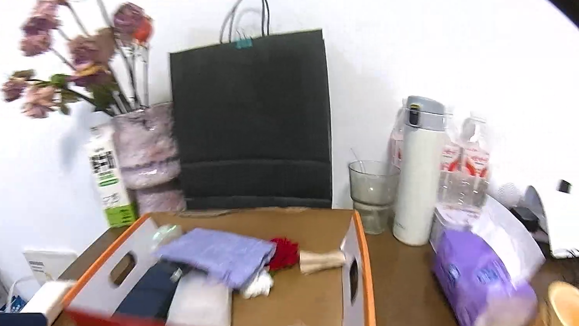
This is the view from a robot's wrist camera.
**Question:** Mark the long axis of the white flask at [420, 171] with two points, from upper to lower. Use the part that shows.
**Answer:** [424, 97] and [410, 245]

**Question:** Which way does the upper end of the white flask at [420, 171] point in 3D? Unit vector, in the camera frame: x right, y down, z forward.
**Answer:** (-0.09, -0.95, -0.30)

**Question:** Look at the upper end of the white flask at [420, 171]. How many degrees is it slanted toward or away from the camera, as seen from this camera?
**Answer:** 19° toward the camera.

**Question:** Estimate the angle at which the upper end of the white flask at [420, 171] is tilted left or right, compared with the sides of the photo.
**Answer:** 6° right.

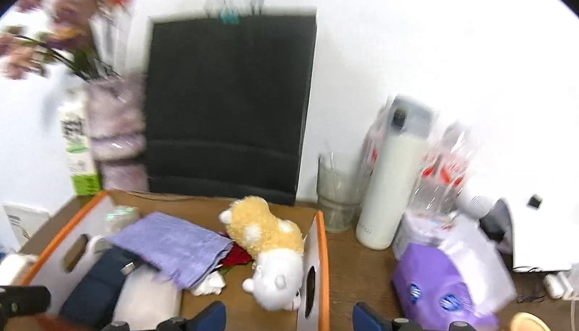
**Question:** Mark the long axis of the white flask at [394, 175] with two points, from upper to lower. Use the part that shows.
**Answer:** [416, 102] and [368, 247]

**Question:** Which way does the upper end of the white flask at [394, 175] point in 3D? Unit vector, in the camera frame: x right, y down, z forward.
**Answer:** (0.11, -0.90, -0.41)

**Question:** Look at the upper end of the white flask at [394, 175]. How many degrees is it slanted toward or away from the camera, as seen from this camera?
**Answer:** 23° toward the camera.

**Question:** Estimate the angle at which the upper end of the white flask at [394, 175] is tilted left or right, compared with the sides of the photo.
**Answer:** 18° right.

